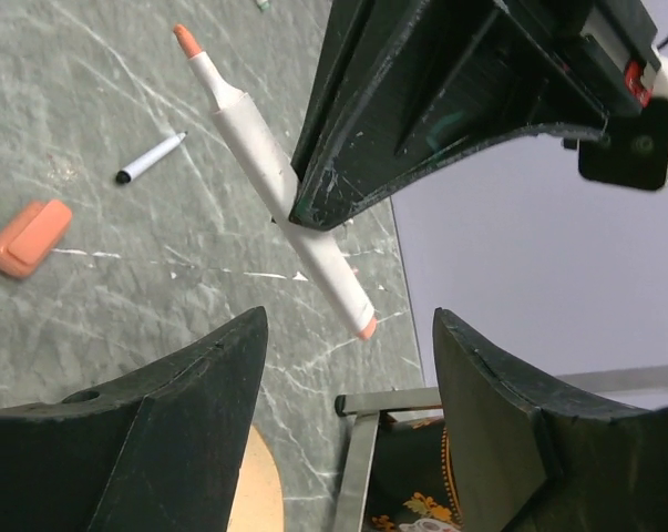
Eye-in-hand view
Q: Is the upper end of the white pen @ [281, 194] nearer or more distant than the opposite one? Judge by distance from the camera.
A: Nearer.
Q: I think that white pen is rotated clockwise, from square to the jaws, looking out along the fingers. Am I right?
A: No.
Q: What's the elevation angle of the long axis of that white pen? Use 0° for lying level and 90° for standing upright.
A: 2 deg.
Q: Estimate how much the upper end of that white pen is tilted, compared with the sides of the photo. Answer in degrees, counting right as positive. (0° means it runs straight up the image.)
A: -32
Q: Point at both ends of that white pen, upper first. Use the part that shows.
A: [177, 25] and [370, 337]
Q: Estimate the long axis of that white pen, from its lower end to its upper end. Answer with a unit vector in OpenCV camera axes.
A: x=-0.46, y=-0.75, z=-0.48
